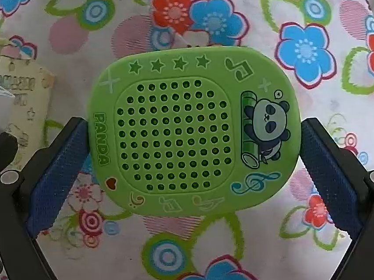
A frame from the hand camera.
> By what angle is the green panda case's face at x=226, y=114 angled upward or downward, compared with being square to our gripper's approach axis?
26 degrees up
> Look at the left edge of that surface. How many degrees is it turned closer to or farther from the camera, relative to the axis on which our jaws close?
1 degree farther
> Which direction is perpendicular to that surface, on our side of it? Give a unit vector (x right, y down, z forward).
[-0.05, 0.14, -0.99]
